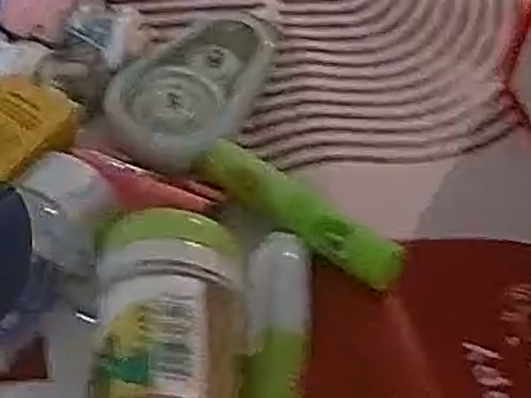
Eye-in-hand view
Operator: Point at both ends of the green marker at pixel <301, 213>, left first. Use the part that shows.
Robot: <204, 147> and <398, 276>
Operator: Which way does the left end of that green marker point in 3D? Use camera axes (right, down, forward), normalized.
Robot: [-0.74, -0.51, 0.44]
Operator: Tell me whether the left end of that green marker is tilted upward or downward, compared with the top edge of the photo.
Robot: up
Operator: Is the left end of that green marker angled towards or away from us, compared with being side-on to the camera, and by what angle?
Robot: 24 degrees away
